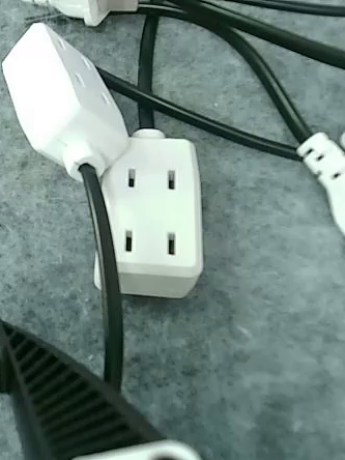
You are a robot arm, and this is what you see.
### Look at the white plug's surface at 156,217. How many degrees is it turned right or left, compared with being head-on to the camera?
Right by 6 degrees.

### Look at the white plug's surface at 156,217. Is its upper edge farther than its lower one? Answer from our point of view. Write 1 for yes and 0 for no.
1

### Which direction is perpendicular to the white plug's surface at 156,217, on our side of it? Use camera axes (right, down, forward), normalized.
(0.13, -0.37, -0.92)

